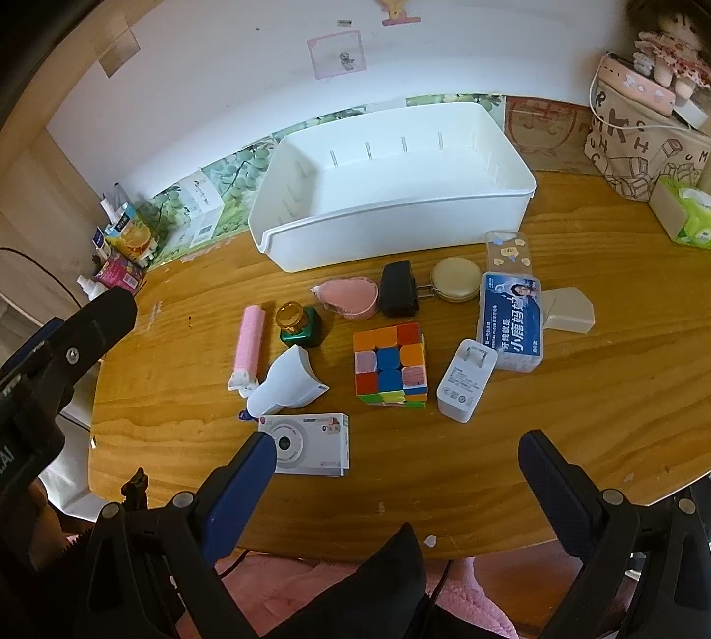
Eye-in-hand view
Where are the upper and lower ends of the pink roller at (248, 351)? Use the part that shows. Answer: (256, 304) and (242, 397)
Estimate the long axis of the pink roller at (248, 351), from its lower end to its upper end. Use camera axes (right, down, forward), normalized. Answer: [-0.01, -0.84, 0.54]
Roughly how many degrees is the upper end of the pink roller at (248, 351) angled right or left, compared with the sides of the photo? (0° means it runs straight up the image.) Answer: Right by 9°.
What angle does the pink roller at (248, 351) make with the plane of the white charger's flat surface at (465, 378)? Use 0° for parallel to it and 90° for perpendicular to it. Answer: 4°.
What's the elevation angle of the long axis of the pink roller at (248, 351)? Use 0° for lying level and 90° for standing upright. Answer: 3°.
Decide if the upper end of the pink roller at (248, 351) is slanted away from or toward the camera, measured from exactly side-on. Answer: Away.
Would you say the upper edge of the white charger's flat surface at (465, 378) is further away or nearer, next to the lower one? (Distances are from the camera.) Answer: Further away.
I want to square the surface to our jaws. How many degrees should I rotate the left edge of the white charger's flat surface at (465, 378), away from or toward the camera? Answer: Turn it toward the camera by 7°.
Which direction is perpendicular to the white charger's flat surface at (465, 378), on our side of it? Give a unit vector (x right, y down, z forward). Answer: [-0.25, -0.47, -0.85]
